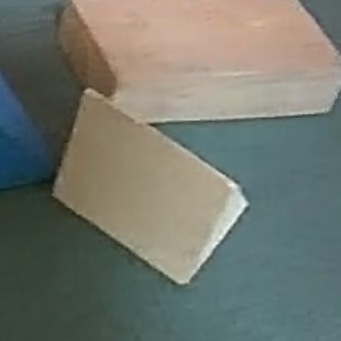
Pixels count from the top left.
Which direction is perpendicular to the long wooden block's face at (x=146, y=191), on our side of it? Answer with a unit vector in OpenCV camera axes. [-0.47, 0.46, -0.75]
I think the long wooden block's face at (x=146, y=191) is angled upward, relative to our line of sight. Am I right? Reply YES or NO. NO
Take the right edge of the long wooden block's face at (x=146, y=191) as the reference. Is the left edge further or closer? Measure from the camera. Further
